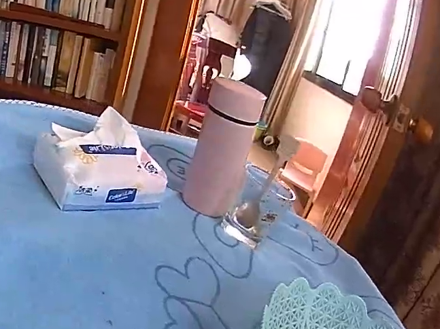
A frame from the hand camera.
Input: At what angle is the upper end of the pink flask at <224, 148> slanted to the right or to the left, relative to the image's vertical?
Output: 14 deg right.
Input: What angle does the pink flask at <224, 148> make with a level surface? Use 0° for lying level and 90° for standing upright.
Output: 82 deg.
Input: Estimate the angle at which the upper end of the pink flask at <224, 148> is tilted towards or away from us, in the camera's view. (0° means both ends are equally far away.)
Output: 19 deg towards.
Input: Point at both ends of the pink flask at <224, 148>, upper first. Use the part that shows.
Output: <239, 82> and <205, 214>
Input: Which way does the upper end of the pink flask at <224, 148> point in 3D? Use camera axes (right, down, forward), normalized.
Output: x=0.27, y=-0.89, z=-0.36
